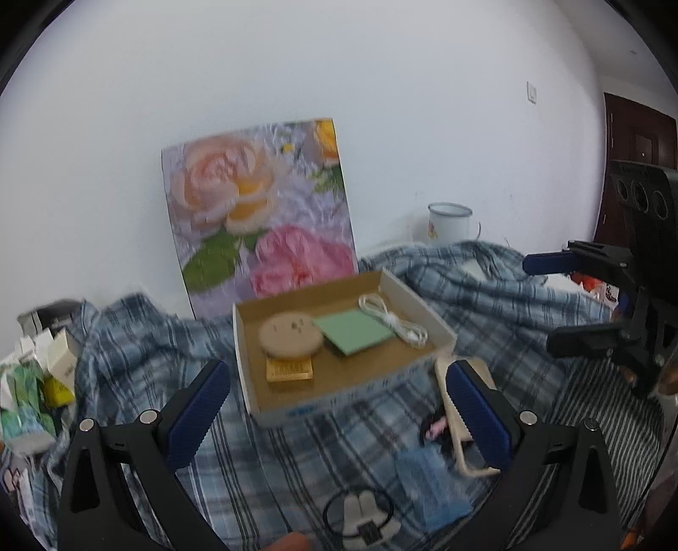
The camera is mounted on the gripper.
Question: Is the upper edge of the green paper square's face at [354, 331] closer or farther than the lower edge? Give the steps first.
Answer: Normal (right, down, forward): [0.23, -0.88, -0.42]
Result: Farther

